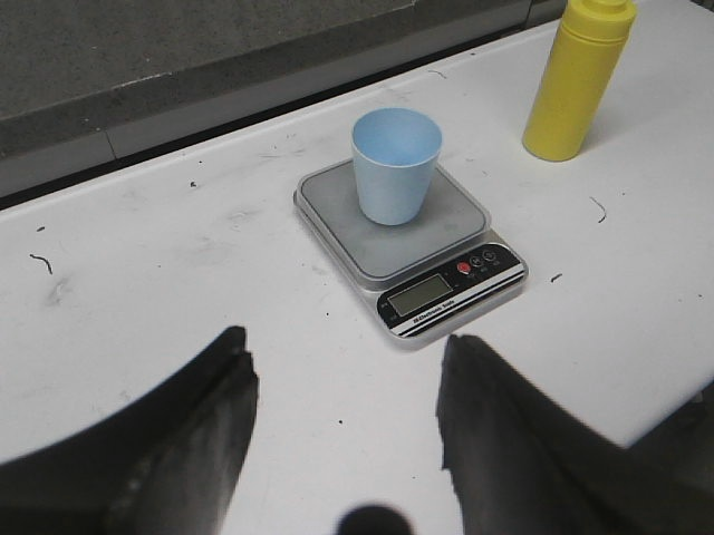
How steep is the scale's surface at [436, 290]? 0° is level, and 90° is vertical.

7°

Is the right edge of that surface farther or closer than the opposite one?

farther

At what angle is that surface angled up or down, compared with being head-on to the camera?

up by 31°

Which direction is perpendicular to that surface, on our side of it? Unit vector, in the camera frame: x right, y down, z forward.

[0.09, -0.54, -0.84]

